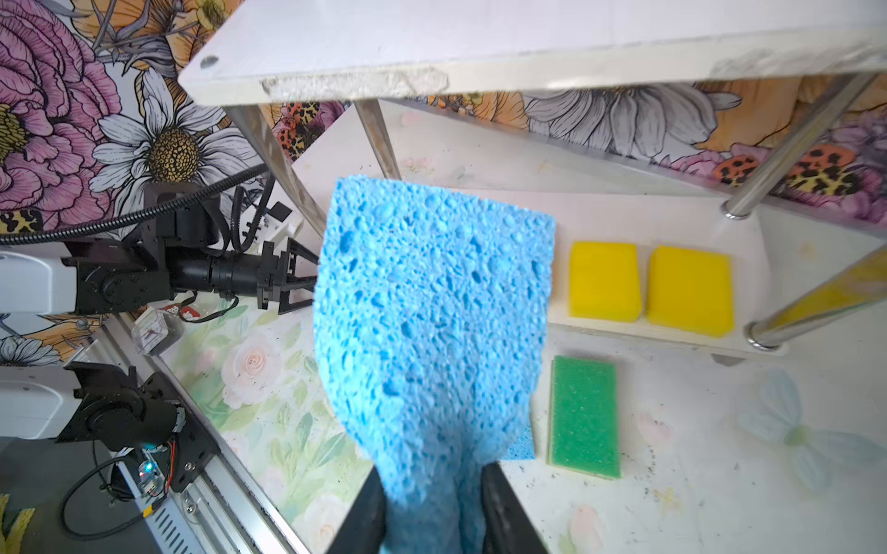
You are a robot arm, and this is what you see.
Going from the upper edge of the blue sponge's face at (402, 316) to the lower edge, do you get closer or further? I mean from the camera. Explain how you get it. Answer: Normal (right, down, forward): x=0.15, y=-0.45, z=-0.88
Result: closer
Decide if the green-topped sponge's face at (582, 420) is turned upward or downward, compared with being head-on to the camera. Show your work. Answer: Normal (right, down, forward): x=-0.18, y=-0.51, z=-0.84
Result: upward
